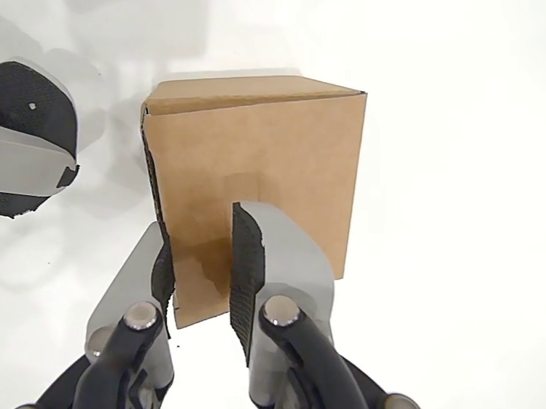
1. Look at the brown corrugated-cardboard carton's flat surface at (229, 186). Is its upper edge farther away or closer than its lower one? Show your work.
Normal (right, down, forward): [0.35, 0.38, -0.86]
Result: closer
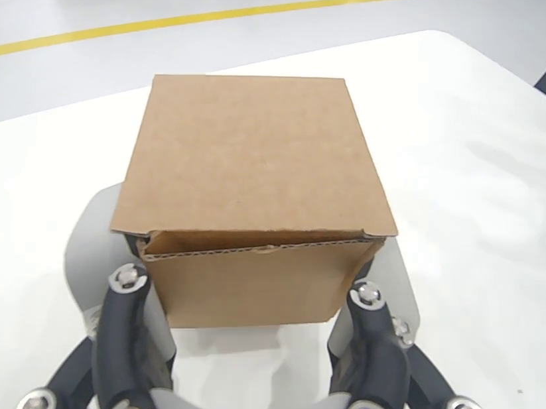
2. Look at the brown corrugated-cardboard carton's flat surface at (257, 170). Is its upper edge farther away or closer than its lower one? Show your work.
Normal (right, down, forward): [0.11, -0.60, -0.80]
Result: farther away
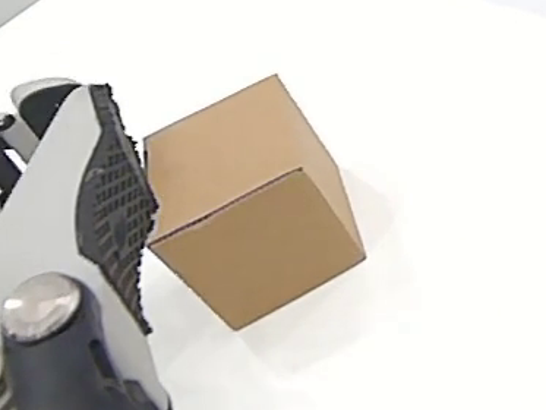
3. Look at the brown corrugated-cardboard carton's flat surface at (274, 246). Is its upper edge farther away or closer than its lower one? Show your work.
Normal (right, down, forward): [0.20, 0.67, -0.72]
Result: closer
